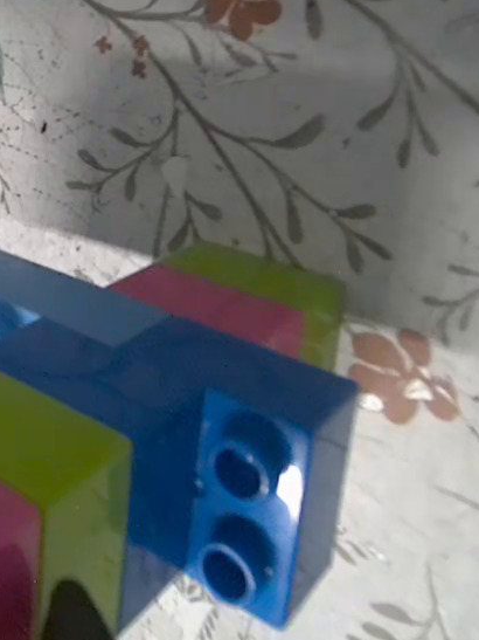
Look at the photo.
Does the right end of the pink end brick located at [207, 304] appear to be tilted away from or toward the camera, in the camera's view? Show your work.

Ends: right [307, 338]; left [115, 272]
Axis, left to right (right, down, forward): (0.92, 0.29, -0.27)
Result: toward

